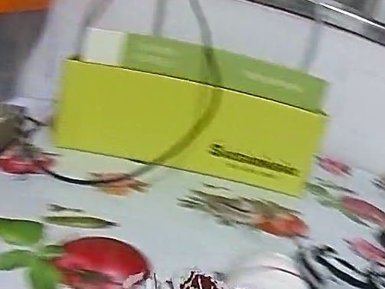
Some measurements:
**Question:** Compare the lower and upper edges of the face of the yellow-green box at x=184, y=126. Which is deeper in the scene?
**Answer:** lower

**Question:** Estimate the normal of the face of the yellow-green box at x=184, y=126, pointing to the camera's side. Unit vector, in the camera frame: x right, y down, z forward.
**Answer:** x=-0.02, y=0.31, z=-0.95

